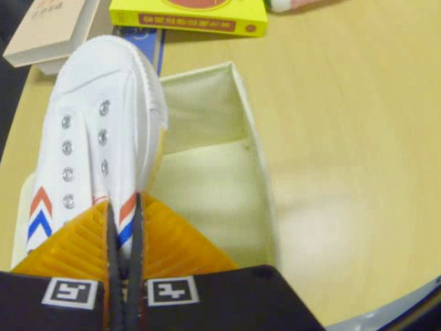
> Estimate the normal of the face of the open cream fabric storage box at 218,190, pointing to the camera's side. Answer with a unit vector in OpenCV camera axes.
(-0.12, -0.25, -0.96)
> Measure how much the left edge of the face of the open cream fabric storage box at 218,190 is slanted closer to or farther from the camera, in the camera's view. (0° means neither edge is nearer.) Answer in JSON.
{"direction": "farther", "degrees": 7}
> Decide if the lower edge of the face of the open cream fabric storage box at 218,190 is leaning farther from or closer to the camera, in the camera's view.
Closer.
